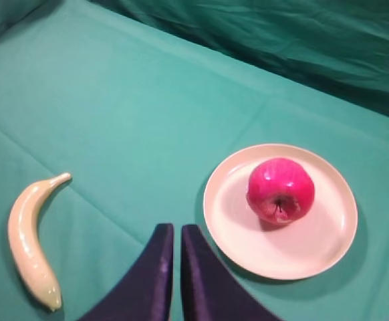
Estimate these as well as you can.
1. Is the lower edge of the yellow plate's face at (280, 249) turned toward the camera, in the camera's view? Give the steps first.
Normal (right, down, forward): (-0.09, -0.53, -0.84)
Result: yep
